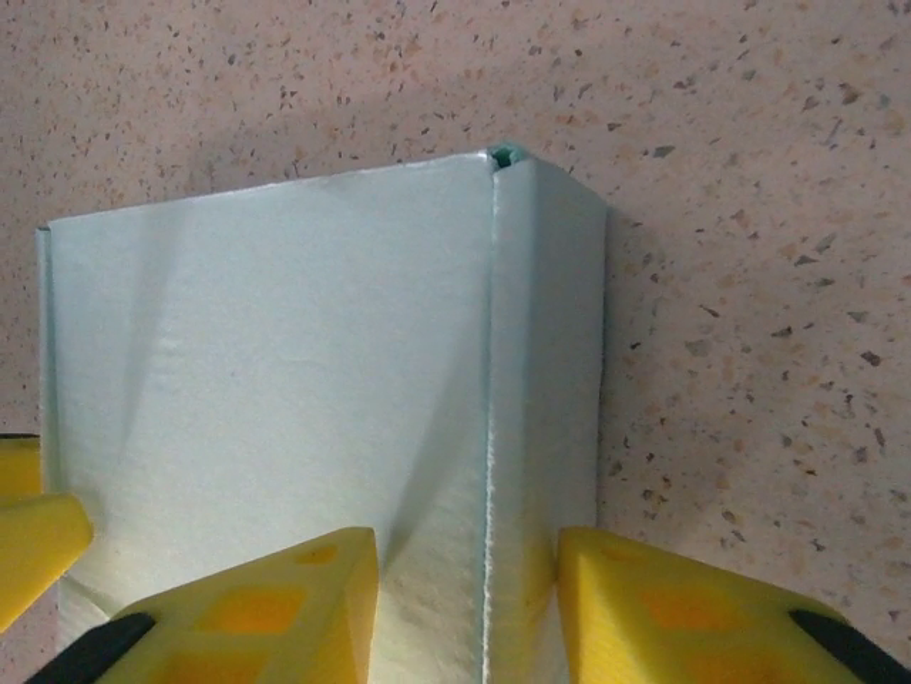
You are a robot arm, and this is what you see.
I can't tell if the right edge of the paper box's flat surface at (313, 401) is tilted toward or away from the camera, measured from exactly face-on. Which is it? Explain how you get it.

Normal (right, down, forward): [-0.51, 0.03, -0.86]
Result: toward

